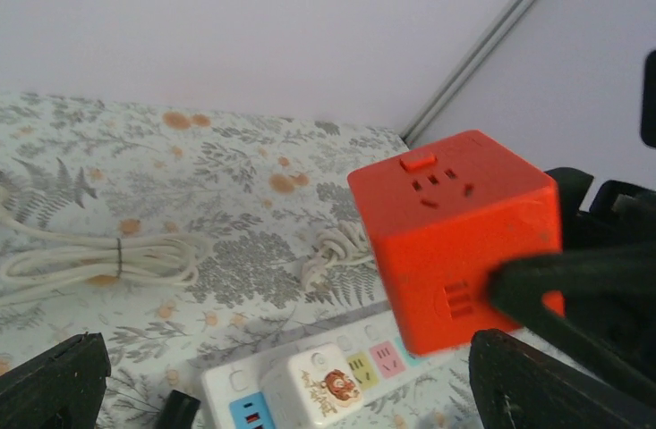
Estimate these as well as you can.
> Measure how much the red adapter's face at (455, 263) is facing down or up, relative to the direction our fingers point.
down by 2 degrees
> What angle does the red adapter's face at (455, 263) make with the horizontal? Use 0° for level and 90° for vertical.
73 degrees
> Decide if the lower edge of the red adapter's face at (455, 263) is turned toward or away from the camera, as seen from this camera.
away from the camera
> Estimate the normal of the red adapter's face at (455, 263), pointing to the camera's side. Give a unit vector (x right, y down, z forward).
(0.05, 0.45, -0.89)
